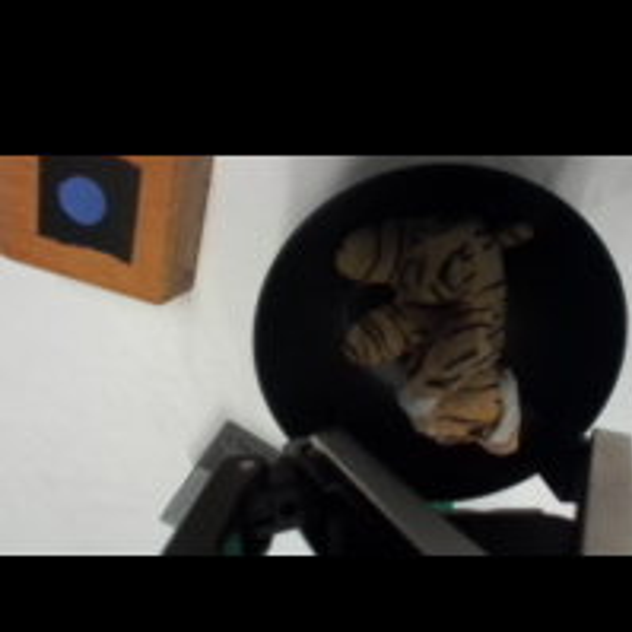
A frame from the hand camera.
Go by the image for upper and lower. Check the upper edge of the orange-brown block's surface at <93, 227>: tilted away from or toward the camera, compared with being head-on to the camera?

Toward the camera.

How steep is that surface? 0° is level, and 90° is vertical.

1°.

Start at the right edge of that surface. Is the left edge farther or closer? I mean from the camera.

Farther.

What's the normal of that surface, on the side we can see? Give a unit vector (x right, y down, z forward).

[-0.16, 0.29, -0.94]

